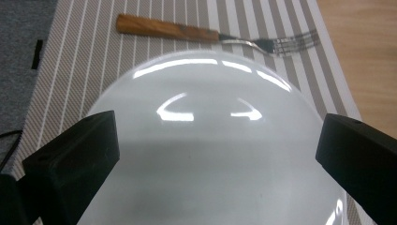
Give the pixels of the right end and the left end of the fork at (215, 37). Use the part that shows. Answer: (316, 53) and (116, 22)
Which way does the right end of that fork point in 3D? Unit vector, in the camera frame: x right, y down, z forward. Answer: (0.97, 0.05, 0.25)
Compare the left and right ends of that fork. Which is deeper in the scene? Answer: Right
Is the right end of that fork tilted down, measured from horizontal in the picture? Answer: Yep
